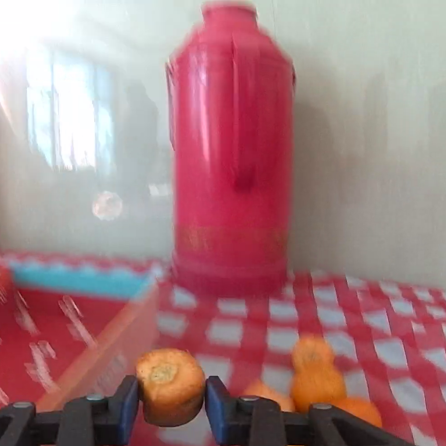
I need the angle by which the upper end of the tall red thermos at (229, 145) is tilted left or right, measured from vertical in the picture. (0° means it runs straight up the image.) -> 1° right
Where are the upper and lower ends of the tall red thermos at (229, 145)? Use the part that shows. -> (228, 2) and (222, 293)
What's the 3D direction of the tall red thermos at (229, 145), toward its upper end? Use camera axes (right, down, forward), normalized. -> x=0.05, y=-0.96, z=-0.27
